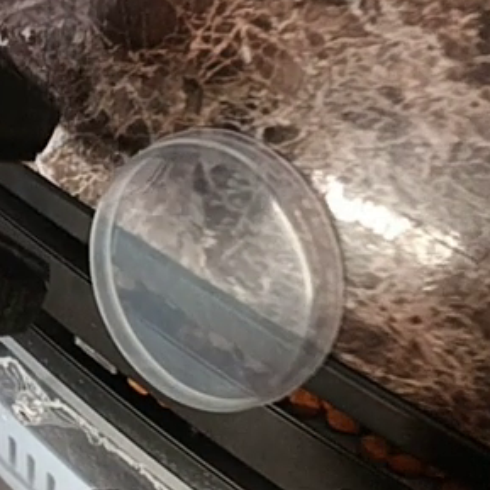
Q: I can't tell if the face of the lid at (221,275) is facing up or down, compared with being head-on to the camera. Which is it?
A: Down
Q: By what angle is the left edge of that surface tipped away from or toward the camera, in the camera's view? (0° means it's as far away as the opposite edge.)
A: 35 degrees away from the camera
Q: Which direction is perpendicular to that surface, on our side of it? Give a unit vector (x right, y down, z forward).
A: (-0.52, 0.20, -0.83)
